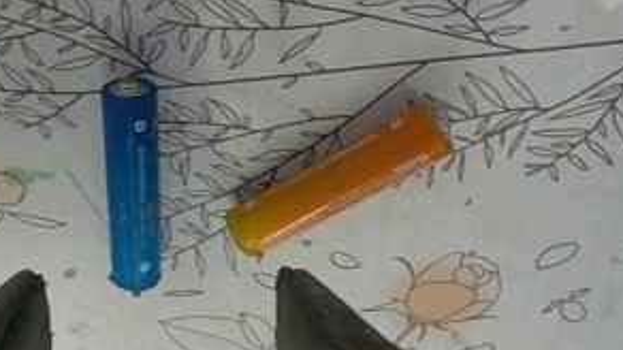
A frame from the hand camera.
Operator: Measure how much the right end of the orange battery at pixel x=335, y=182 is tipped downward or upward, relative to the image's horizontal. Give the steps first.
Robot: Ends: right x=440, y=125; left x=234, y=238
Result: 29 deg up
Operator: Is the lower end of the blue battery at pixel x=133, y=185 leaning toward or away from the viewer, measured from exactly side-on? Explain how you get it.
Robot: Ends: lower x=137, y=293; upper x=128, y=77
Axis, upper to lower (right, down, forward): (-0.06, 0.87, 0.49)
Result: away
